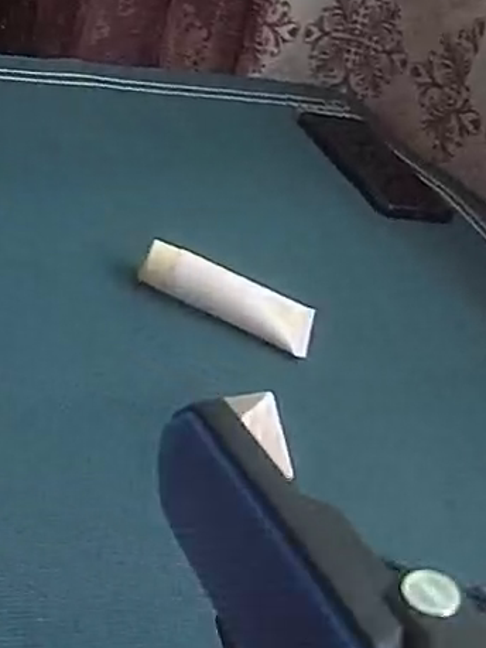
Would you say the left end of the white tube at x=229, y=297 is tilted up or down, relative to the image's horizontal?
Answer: up
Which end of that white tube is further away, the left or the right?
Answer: right
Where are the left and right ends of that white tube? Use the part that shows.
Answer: x=143, y=257 and x=315, y=338
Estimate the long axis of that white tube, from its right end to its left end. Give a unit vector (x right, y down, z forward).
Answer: x=-0.89, y=-0.41, z=-0.19
